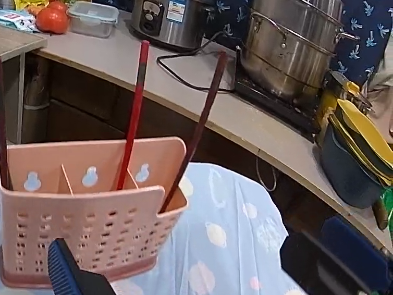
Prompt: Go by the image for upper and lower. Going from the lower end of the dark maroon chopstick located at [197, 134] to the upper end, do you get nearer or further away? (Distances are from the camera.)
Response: nearer

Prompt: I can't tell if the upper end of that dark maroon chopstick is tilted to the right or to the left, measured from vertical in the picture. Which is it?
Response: right

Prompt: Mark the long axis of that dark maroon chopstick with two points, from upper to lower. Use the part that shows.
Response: [225, 51] and [160, 213]

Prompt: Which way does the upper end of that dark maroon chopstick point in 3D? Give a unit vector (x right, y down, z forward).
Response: (0.41, -0.88, -0.23)

